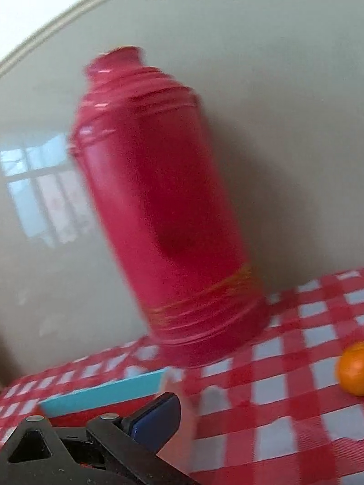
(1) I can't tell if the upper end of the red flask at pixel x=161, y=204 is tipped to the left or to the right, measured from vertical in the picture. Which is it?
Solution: to the left
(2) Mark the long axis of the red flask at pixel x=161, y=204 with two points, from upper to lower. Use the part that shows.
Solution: x=117, y=49 and x=220, y=358
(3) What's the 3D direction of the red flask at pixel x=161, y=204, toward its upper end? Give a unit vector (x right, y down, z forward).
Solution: x=-0.34, y=-0.92, z=-0.18
